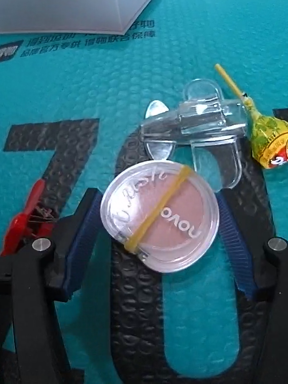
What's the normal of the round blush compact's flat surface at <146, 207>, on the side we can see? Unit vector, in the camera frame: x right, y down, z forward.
x=-0.14, y=-0.30, z=-0.94
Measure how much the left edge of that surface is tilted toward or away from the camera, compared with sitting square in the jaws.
5 deg away from the camera.
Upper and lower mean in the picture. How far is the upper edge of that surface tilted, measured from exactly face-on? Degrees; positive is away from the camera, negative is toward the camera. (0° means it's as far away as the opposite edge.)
14
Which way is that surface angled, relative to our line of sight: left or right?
Left.
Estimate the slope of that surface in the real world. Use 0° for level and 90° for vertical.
5 deg.
